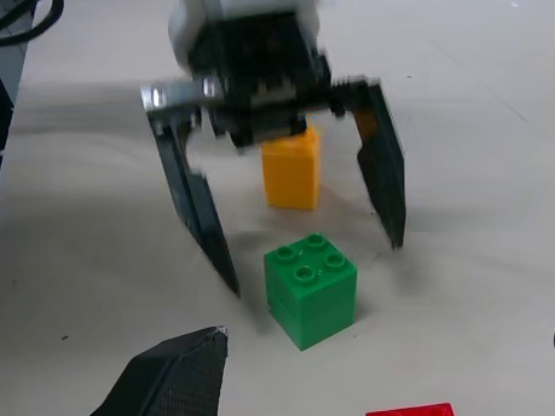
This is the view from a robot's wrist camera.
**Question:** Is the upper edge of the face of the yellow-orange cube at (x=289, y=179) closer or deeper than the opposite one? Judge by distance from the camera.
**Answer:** Closer.

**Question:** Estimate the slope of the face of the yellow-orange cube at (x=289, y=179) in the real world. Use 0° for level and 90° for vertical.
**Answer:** 90 deg.

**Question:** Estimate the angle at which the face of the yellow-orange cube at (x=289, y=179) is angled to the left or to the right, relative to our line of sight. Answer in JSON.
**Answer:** {"direction": "left", "degrees": 8}

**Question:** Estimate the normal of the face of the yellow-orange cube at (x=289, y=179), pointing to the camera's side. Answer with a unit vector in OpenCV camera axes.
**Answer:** (-0.14, 0.60, -0.79)

